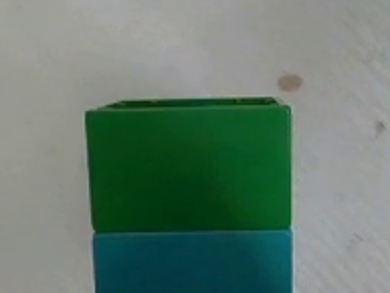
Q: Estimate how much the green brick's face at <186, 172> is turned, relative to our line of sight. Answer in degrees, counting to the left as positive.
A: 3
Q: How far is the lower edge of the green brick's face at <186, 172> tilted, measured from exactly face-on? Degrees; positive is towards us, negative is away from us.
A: -6
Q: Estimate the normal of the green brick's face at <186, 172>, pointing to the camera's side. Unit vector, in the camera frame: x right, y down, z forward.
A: x=-0.05, y=0.07, z=-1.00
